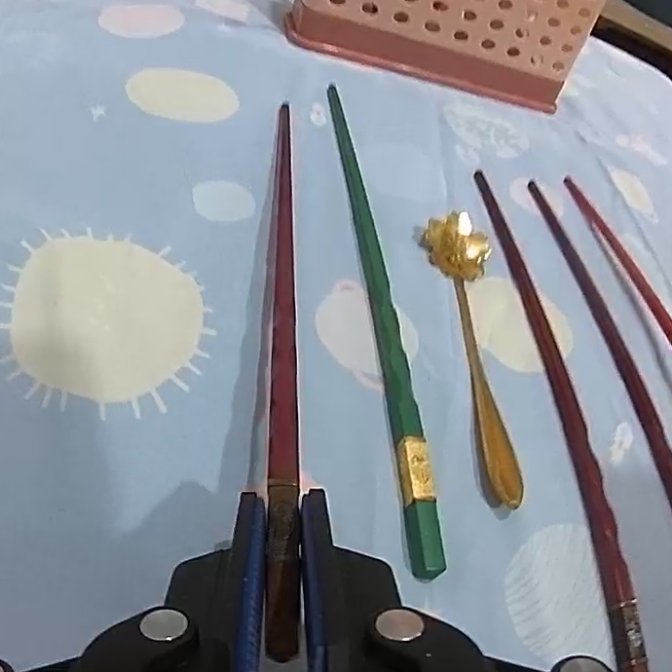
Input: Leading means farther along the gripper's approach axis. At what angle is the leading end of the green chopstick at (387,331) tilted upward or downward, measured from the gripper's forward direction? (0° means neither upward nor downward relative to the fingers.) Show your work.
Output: Ends: upper (329,85); lower (431,580)
Axis, lower to upper (right, down, forward): (-0.11, -0.78, 0.62)
Fingers: (-0.10, -0.24, 0.97)
Result: up by 37 degrees
